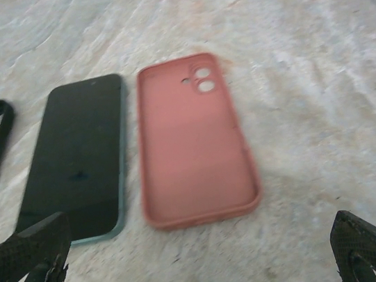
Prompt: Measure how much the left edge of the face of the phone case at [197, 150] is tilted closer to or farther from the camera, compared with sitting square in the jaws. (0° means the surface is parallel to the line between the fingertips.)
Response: 7 deg farther

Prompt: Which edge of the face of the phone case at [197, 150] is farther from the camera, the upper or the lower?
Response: upper

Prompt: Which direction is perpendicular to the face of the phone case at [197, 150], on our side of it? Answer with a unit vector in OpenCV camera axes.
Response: (-0.16, -0.57, -0.80)

